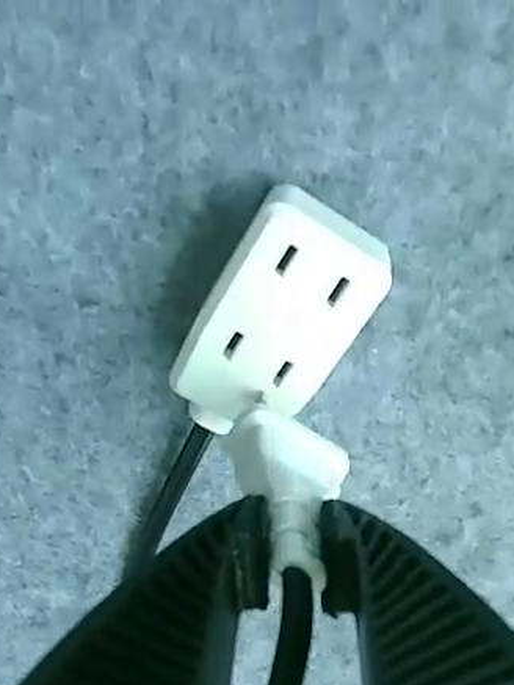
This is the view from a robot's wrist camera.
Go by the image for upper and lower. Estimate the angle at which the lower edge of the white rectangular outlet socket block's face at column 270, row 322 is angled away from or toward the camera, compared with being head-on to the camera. 21 degrees away
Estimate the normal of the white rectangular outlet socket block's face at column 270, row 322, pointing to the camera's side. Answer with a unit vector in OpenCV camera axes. [-0.11, 0.39, -0.91]
